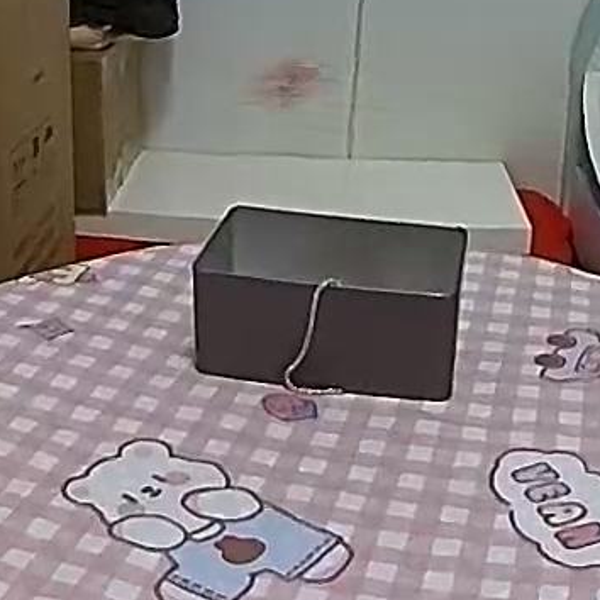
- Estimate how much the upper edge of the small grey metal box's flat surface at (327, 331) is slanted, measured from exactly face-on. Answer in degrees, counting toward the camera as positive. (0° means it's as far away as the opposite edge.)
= 29
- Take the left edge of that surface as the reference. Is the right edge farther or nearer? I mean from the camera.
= Nearer
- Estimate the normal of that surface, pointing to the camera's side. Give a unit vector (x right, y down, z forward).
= [-0.18, 0.46, -0.87]
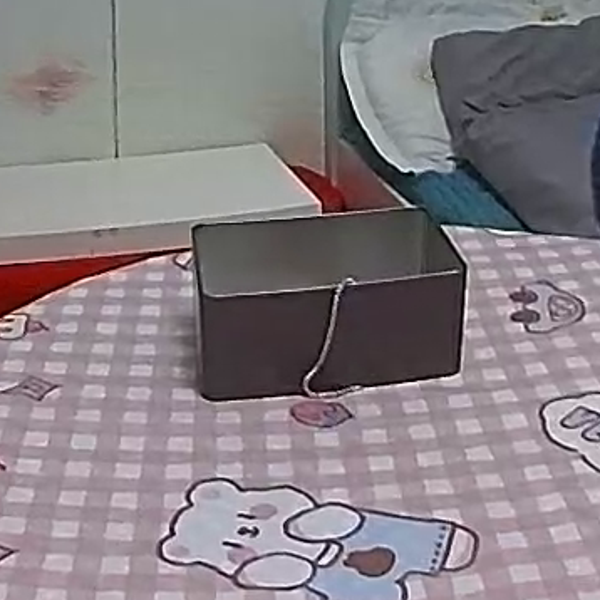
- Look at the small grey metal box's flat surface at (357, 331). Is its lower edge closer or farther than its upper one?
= Farther
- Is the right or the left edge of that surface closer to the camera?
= Left
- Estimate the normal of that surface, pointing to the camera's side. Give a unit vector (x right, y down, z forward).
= [0.16, 0.48, -0.86]
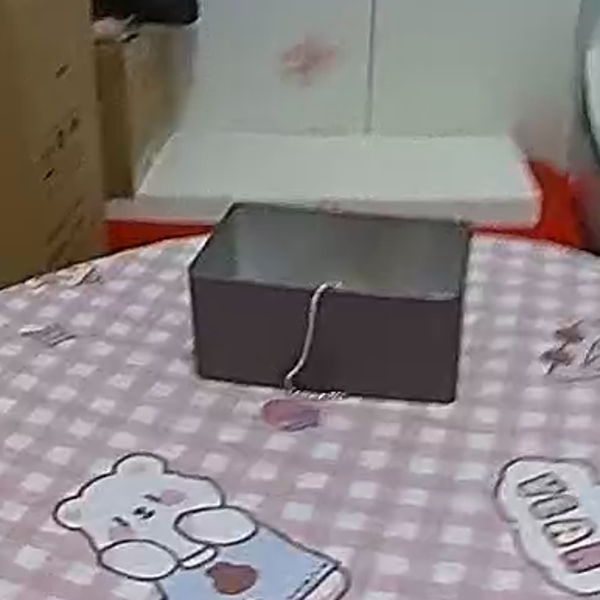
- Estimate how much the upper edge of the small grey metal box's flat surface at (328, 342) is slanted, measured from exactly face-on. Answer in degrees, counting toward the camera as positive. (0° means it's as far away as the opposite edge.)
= 33
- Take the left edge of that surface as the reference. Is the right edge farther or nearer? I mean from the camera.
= Nearer
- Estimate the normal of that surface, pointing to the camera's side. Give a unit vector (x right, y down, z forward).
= [-0.19, 0.50, -0.85]
